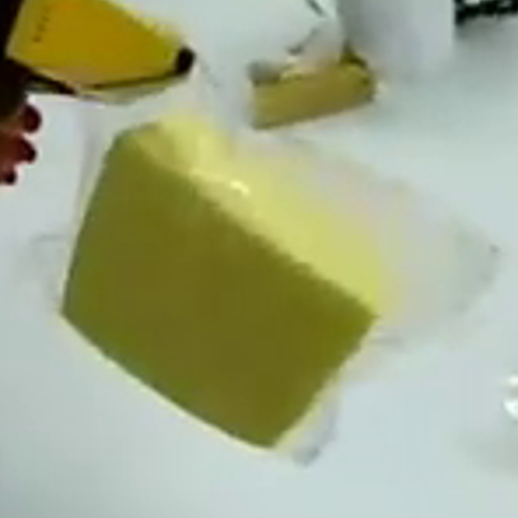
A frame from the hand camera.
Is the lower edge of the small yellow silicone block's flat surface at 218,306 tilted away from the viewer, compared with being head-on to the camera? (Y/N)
Y
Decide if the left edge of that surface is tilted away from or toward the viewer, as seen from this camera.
Away from the viewer
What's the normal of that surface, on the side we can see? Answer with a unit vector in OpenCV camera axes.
(-0.37, 0.37, -0.85)
